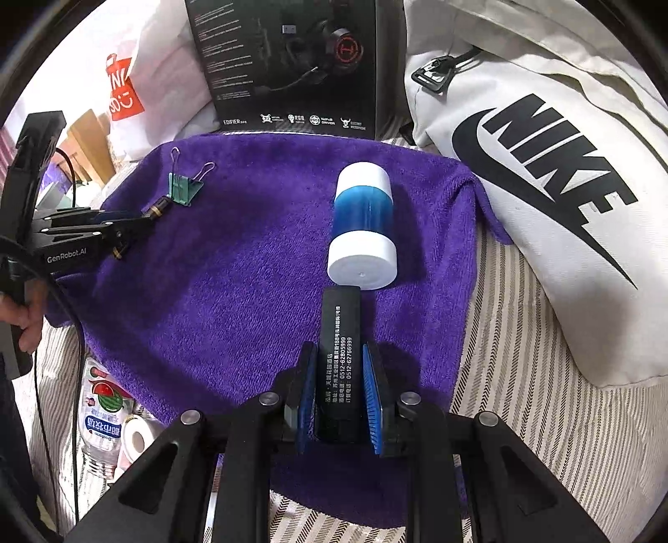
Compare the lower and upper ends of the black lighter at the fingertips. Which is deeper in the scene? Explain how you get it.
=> Ends: upper (340, 285); lower (339, 443)
Axis, lower to upper (right, down, forward): [0.02, -0.86, 0.51]
Result: Upper.
